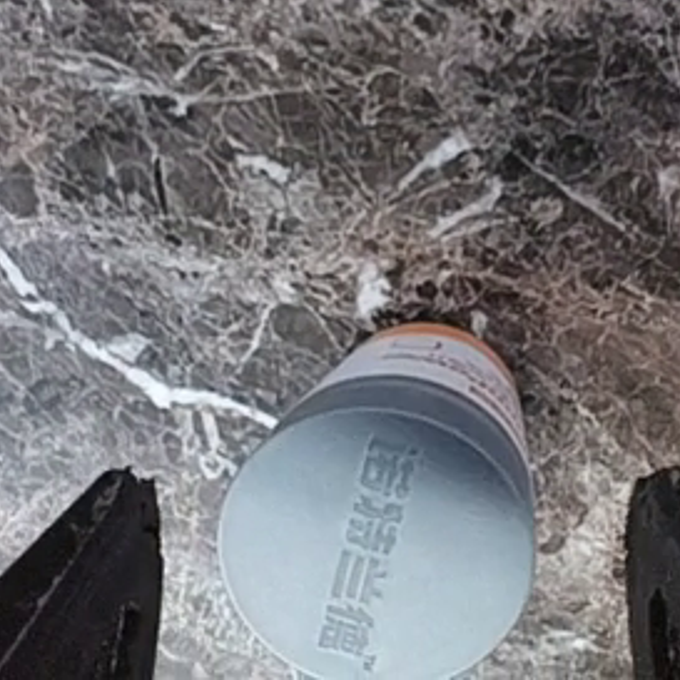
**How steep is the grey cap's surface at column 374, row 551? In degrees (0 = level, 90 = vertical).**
1 degree.

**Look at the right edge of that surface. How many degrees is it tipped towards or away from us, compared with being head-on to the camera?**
8 degrees towards.

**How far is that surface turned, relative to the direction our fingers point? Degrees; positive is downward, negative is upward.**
-35

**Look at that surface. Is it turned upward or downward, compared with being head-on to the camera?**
Down.

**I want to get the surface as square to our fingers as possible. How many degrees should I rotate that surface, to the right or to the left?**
Turn it 7 degrees right.

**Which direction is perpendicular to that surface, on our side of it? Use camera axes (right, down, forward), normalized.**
x=-0.16, y=0.13, z=-0.98

